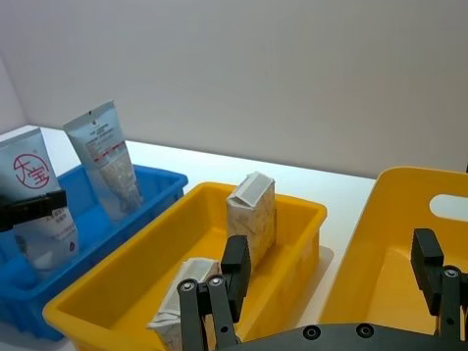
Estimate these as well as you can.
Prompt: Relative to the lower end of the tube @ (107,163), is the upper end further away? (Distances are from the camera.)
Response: no

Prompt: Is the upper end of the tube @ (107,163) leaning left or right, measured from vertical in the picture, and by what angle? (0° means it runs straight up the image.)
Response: left by 20 degrees

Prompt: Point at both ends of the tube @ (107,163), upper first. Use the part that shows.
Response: (86,105) and (126,218)

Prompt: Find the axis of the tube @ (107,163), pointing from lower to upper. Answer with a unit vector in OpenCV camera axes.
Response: [-0.08, -0.79, -0.61]

